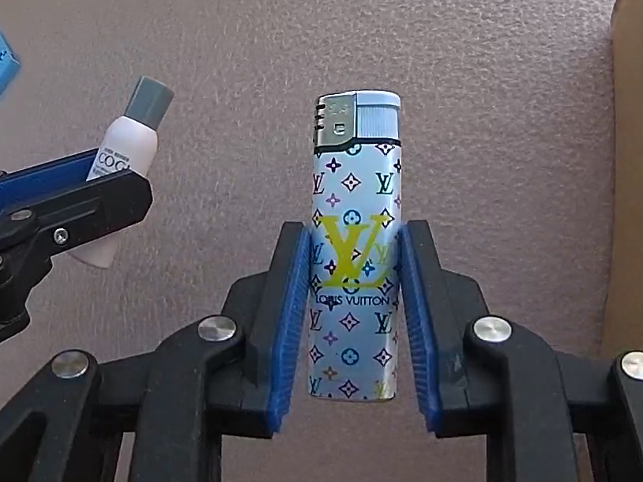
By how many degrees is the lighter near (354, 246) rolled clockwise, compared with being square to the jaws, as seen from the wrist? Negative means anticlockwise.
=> 1
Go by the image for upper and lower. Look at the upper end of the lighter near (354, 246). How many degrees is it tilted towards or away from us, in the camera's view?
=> 0°
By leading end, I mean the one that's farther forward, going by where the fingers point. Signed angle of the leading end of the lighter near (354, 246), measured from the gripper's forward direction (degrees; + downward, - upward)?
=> -59
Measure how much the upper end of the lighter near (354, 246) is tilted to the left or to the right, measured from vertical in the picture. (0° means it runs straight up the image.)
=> 1° to the right
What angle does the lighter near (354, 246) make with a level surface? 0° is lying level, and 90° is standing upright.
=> 8°
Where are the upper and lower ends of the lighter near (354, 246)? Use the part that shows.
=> (358, 90) and (351, 401)
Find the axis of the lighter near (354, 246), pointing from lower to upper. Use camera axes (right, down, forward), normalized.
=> [0.03, -1.00, 0.01]
